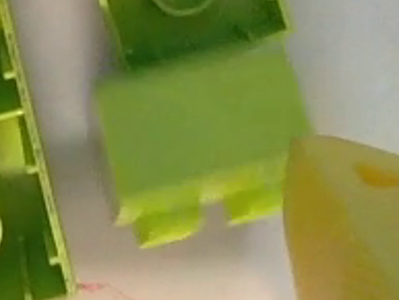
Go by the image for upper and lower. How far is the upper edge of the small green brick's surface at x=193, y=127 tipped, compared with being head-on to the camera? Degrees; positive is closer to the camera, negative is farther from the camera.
-18
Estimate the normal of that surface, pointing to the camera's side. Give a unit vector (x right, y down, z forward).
[0.04, -0.28, -0.96]
